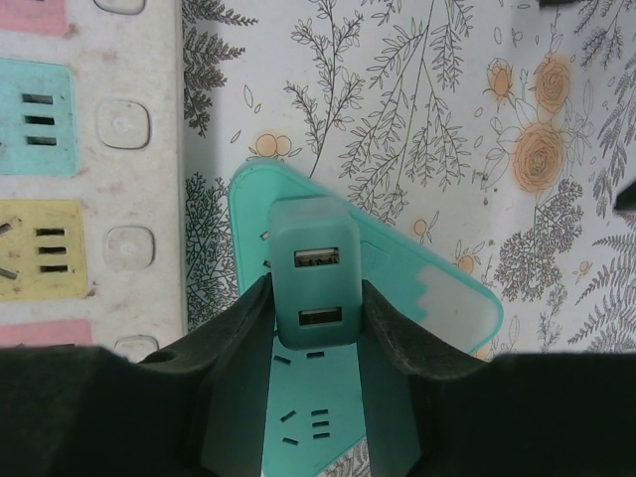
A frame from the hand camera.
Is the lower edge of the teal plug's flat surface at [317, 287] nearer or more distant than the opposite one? More distant
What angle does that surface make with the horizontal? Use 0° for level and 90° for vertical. 17 degrees
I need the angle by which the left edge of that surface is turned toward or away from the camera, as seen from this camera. 3 degrees toward
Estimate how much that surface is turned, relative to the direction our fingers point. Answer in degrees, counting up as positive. 35
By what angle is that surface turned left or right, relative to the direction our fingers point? 4 degrees right
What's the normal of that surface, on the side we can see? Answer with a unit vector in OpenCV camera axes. (0.06, 0.25, -0.97)
